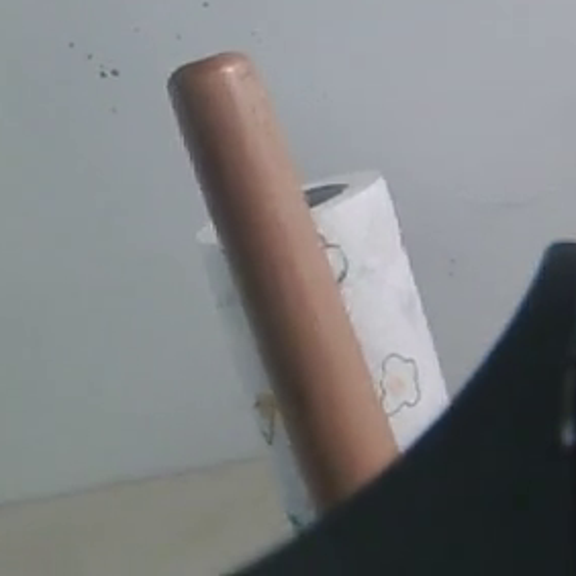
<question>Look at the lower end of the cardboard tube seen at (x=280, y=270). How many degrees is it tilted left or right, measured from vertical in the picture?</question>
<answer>20° right</answer>
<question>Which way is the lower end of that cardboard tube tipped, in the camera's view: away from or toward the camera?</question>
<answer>Away</answer>
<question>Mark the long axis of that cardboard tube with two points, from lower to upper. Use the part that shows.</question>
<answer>(x=361, y=490) and (x=201, y=60)</answer>
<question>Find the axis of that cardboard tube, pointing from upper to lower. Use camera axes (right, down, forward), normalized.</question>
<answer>[0.36, 0.91, 0.18]</answer>
